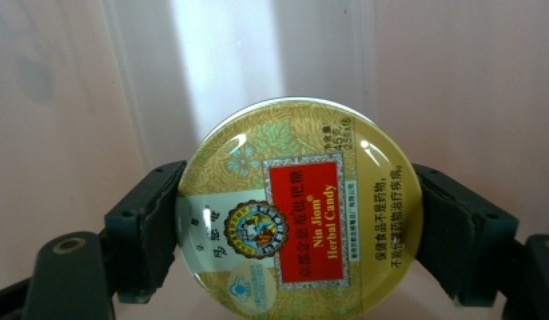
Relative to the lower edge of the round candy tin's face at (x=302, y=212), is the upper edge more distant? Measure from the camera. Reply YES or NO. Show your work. Normal (right, down, forward): x=0.01, y=0.22, z=-0.98
Result: NO
